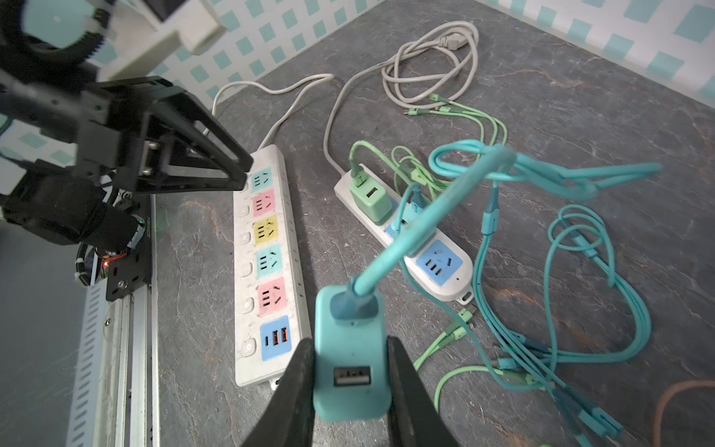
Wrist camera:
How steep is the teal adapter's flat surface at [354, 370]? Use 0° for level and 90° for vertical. 19°.
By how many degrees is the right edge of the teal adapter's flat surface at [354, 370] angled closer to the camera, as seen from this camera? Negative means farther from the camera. -2
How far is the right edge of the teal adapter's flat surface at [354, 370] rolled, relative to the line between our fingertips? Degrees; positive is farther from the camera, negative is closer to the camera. 1
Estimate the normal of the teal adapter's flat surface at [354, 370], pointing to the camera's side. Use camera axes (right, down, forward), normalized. x=0.05, y=-0.32, z=-0.95
